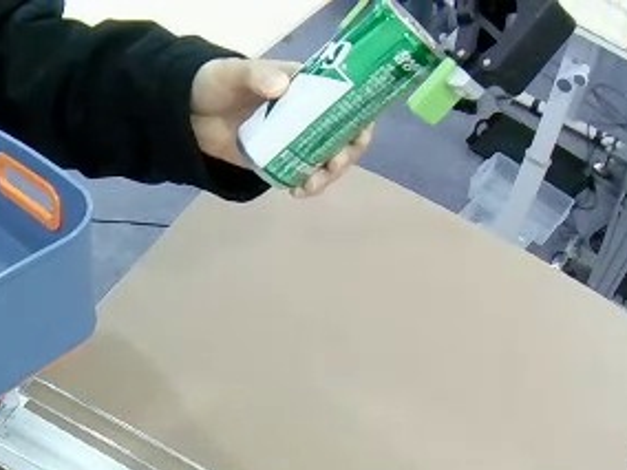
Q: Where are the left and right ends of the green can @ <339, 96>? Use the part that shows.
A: <257, 167> and <422, 28>
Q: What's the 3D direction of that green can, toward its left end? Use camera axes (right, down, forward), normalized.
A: [-0.73, 0.59, 0.35]
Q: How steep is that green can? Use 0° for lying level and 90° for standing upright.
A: 50°
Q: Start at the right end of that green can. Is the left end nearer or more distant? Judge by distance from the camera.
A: more distant
